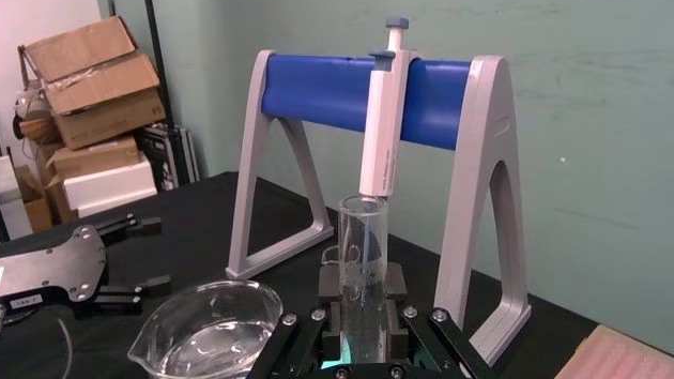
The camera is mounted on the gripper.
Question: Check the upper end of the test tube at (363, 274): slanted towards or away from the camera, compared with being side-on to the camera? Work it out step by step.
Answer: Ends: upper (361, 195); lower (366, 362)
Axis, lower to upper (right, down, forward): [-0.04, -0.98, -0.19]
Result: Towards.

